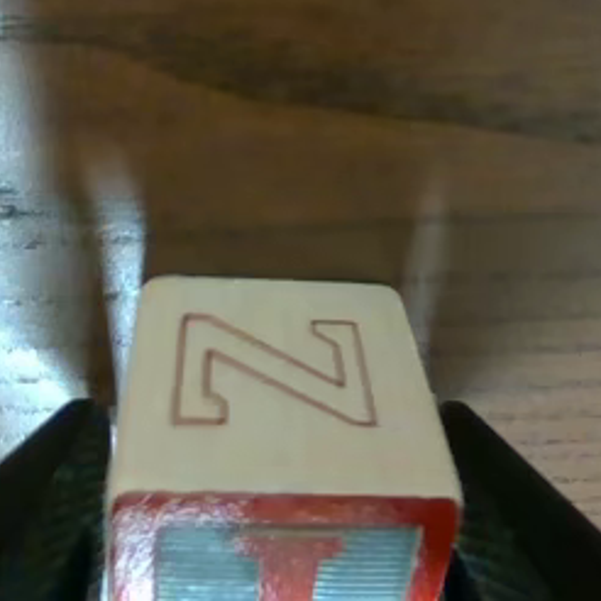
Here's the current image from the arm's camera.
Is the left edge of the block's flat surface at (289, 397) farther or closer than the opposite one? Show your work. Normal (right, down, forward): [0.12, -0.77, -0.63]
Result: closer
